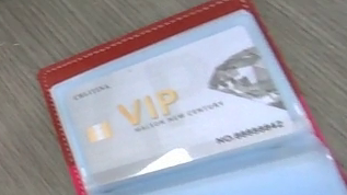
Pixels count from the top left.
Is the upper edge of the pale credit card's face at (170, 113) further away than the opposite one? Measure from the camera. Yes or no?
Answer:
Yes.
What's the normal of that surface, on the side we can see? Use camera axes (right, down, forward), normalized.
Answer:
(-0.05, -0.24, -0.97)
